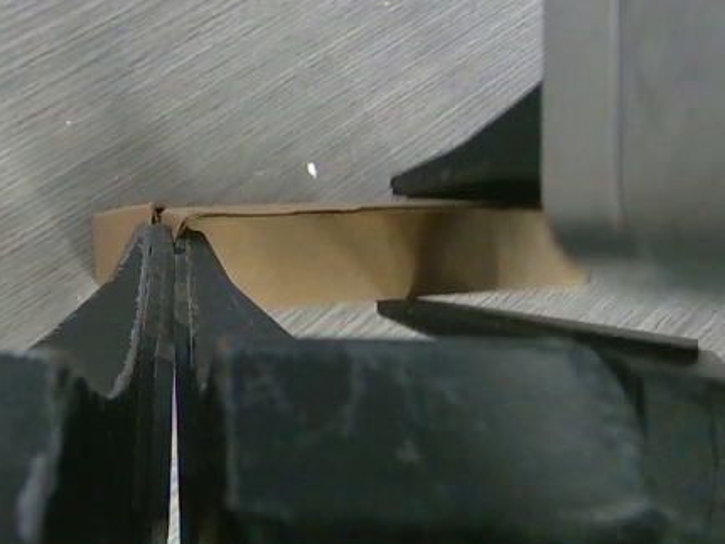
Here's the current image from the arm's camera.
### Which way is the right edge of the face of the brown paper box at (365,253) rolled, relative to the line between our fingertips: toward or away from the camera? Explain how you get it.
Normal (right, down, forward): x=0.51, y=0.30, z=-0.81
Line between the fingertips: x=0.96, y=-0.02, z=0.27
Result: Away.

